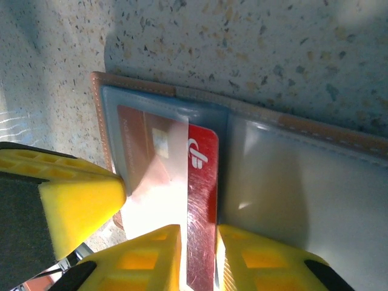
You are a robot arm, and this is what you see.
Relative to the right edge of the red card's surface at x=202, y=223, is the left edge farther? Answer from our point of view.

yes

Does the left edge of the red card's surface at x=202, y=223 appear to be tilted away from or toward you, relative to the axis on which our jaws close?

away from me

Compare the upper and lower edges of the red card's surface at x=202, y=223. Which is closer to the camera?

the upper edge

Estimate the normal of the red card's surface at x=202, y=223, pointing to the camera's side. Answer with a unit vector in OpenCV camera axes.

(-0.64, 0.31, -0.71)

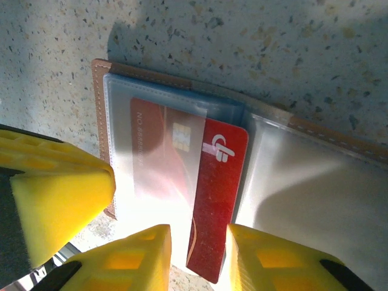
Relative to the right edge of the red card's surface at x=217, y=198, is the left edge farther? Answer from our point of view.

yes

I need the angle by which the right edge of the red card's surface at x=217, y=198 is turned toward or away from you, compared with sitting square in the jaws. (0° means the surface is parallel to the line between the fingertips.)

29 deg toward me

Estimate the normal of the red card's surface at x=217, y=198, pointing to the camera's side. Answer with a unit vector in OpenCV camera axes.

(-0.50, 0.35, -0.79)

